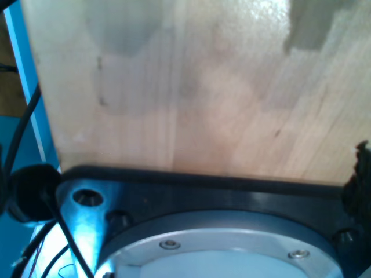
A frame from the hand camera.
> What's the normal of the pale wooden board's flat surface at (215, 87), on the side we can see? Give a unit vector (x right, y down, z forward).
[-0.03, 0.68, -0.73]
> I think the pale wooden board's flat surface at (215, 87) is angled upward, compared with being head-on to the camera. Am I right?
No.
